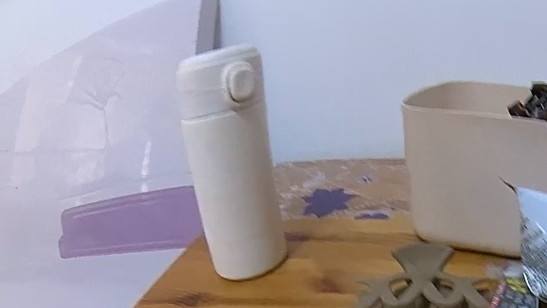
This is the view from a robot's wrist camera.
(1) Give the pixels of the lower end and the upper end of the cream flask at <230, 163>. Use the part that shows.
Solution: <255, 278> and <217, 48>
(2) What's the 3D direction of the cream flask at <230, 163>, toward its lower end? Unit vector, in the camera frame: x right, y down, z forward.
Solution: [0.16, 0.94, 0.30]
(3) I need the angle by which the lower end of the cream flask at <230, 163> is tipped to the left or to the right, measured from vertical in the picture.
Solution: right by 10°
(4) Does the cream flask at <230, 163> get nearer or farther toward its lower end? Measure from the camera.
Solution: farther
